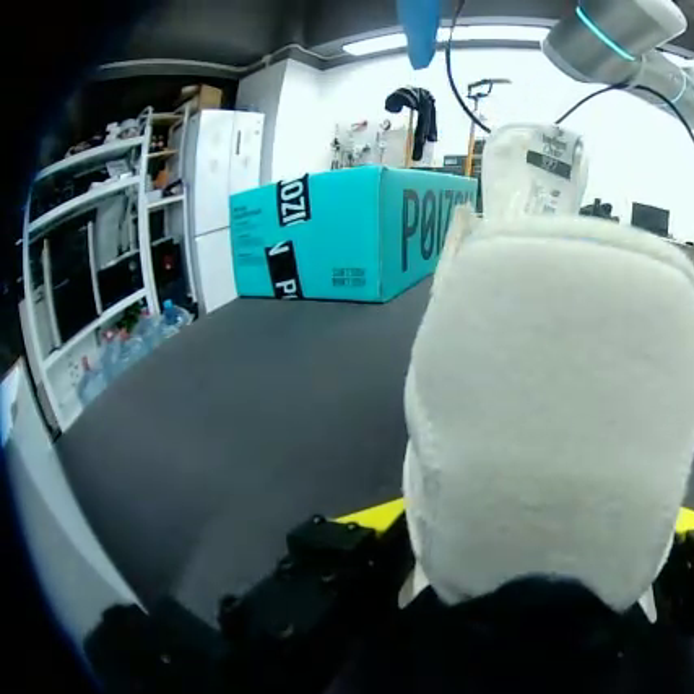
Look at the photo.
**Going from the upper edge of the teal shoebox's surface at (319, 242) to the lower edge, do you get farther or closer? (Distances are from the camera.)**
Farther

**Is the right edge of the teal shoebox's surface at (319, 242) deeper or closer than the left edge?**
Closer

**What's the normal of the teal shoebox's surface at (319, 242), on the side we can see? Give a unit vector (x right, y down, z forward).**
[-0.52, 0.43, -0.73]

